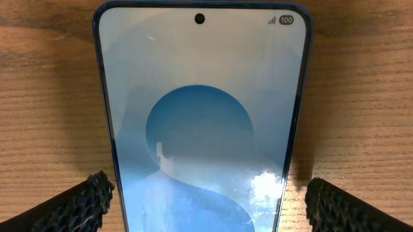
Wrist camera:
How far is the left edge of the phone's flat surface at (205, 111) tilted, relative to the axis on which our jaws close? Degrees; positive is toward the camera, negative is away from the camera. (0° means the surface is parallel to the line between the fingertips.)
-1
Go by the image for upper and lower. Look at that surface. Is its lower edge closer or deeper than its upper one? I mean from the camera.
deeper
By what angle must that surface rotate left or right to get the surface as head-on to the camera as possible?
turn it 2 degrees right
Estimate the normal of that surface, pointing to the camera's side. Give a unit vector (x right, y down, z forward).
(-0.03, 0.32, -0.95)
